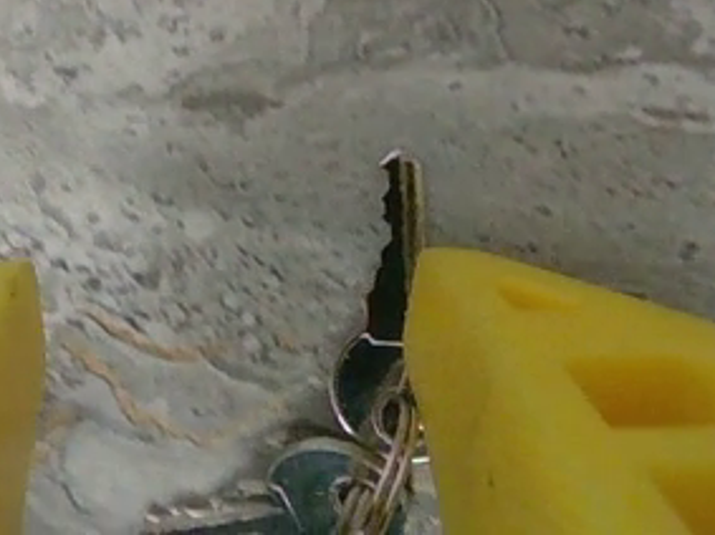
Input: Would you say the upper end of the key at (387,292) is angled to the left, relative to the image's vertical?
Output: No.
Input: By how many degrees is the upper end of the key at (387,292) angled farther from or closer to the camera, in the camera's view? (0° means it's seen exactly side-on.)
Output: 26 deg closer.
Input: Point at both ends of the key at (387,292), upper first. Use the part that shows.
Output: (422,158) and (349,435)
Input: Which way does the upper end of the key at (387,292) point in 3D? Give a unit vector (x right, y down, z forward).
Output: (0.25, -0.88, -0.41)
